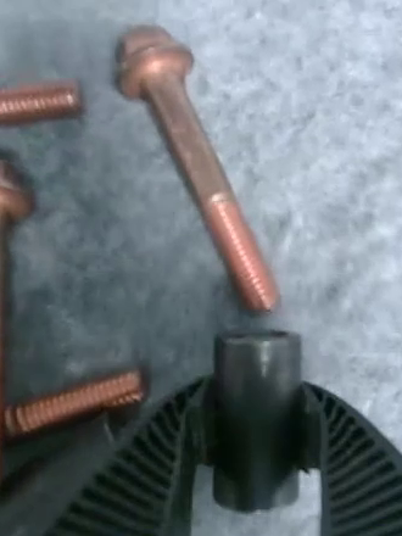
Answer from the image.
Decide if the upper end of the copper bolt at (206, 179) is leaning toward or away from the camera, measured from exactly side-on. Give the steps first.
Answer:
Ends: upper (135, 28); lower (268, 310)
Axis, lower to upper (right, down, forward): [-0.41, -0.90, 0.16]
Result: away
